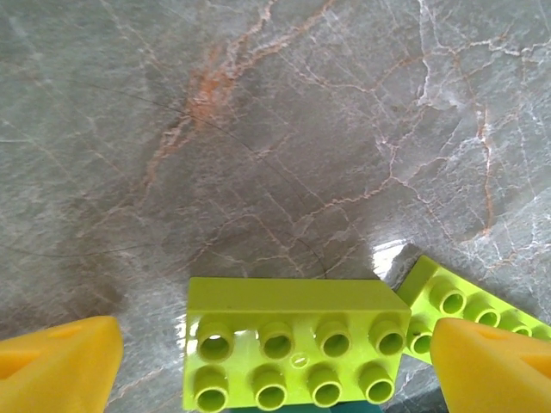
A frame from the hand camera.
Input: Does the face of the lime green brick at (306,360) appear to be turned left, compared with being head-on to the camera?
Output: No.
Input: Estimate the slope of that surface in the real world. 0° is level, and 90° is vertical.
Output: 2 degrees.
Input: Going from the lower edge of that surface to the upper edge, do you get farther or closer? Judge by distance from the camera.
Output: Closer.
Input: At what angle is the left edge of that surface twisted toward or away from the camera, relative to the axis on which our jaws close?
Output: Toward by 9 degrees.
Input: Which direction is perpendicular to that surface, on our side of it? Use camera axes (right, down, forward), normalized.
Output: (0.15, 0.24, -0.96)
